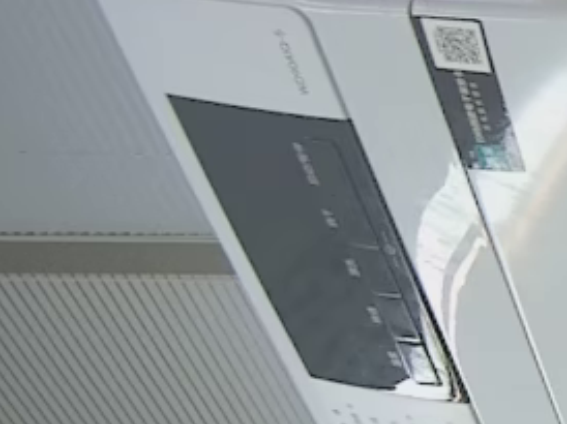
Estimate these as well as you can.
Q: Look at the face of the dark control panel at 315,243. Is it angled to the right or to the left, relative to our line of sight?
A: to the left
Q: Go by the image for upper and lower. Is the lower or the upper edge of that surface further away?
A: the lower edge
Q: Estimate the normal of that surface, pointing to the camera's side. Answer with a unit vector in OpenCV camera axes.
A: [-0.57, 0.54, -0.62]
